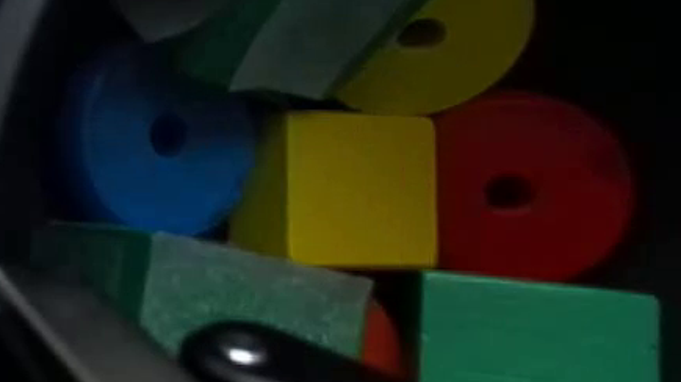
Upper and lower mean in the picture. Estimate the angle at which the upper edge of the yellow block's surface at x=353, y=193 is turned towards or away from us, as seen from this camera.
5 degrees away from us
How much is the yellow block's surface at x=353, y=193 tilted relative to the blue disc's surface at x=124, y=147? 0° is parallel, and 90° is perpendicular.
6 degrees
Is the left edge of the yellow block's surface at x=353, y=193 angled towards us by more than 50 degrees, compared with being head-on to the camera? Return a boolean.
false
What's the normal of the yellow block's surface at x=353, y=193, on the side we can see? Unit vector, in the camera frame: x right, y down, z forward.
(0.56, -0.08, -0.83)
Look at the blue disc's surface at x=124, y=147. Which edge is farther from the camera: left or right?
the right edge
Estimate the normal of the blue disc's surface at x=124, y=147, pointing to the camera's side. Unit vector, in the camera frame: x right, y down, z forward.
(0.59, 0.01, -0.81)
